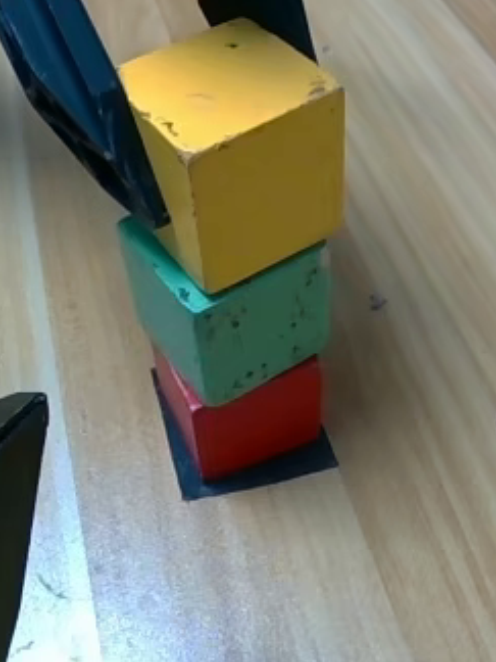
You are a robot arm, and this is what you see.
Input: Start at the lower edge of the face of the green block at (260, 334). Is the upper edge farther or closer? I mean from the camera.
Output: closer
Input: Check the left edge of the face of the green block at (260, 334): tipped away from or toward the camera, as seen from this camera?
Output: toward the camera
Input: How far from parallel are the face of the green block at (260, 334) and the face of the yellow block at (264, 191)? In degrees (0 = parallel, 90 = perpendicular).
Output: 4°
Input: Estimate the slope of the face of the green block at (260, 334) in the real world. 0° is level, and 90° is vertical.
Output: 86°
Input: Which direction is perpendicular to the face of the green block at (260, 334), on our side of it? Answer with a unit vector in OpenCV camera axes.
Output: x=0.51, y=0.57, z=-0.64
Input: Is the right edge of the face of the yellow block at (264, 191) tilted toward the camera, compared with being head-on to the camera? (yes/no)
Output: no
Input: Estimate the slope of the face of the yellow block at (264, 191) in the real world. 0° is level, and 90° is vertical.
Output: 82°
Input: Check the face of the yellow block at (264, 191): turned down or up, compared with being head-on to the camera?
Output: down
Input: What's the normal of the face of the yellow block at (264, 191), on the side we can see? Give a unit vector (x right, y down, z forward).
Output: x=0.49, y=0.53, z=-0.69
